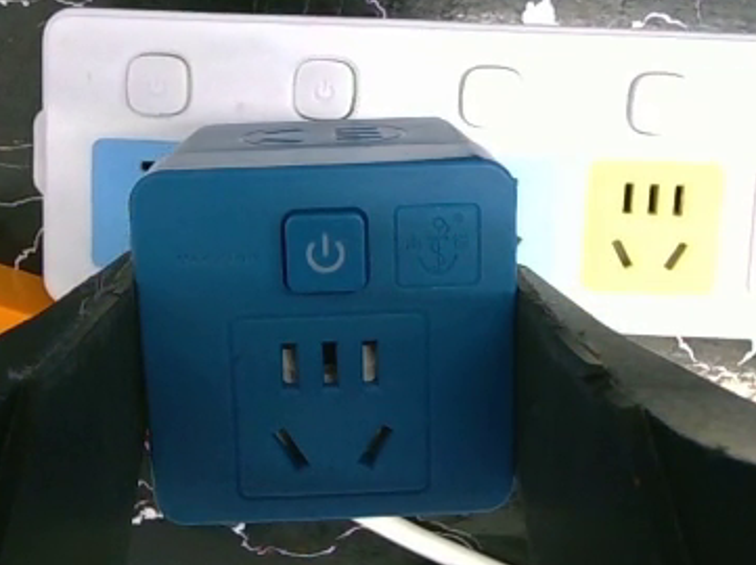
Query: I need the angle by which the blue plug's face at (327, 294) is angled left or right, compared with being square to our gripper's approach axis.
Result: 2 deg right.
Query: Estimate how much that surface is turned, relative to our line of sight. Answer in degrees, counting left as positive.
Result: -1
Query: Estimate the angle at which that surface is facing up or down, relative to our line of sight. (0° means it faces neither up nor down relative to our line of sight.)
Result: 16 deg down.
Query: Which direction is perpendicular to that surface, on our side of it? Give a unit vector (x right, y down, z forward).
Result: [0.07, 0.27, -0.96]
